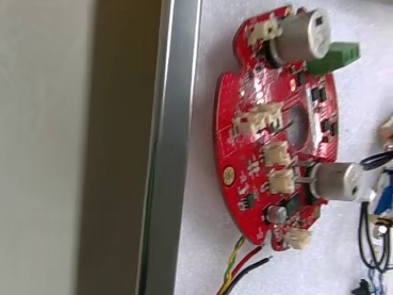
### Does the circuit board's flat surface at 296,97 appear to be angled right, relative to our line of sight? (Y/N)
Y

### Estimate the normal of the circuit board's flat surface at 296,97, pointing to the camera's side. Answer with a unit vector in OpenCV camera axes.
x=0.75, y=0.04, z=-0.66

